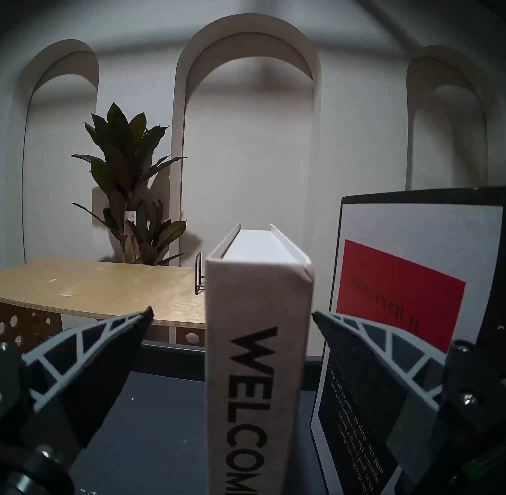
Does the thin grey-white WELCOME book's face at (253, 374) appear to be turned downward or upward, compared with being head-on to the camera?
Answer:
down
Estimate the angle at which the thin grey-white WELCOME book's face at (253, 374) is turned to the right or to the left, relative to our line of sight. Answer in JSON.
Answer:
{"direction": "right", "degrees": 1}
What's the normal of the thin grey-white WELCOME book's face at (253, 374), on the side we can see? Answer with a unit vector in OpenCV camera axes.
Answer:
x=0.02, y=0.16, z=-0.99
